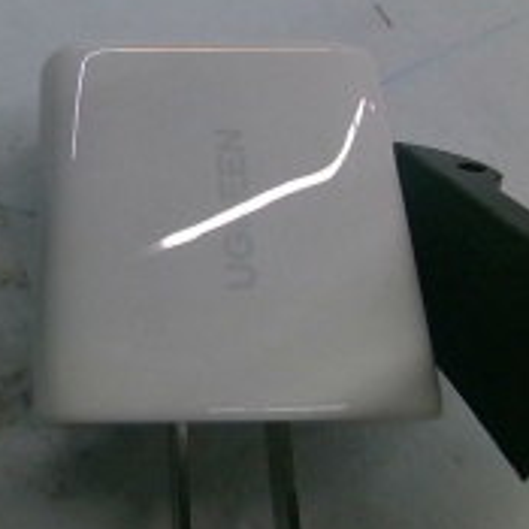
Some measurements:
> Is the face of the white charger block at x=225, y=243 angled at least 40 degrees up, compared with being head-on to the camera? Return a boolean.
false
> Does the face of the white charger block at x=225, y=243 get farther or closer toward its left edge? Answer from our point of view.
closer
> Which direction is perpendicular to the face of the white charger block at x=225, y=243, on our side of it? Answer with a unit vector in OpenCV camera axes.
(0.27, -0.29, -0.92)
